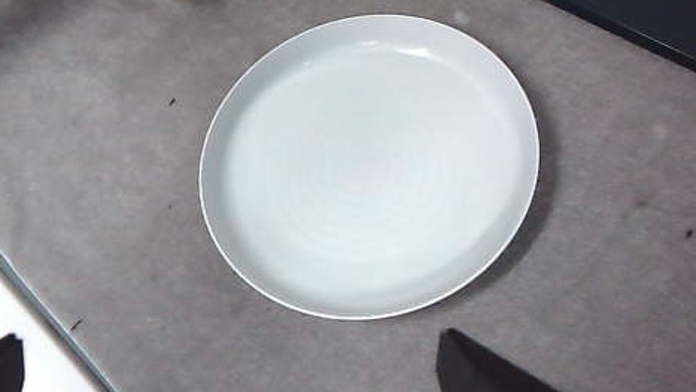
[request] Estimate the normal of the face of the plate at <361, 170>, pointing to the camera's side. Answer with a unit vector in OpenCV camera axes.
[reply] [-0.18, -0.37, -0.91]
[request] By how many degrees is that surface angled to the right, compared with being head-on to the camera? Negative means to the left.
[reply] -10
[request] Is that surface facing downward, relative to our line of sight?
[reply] No
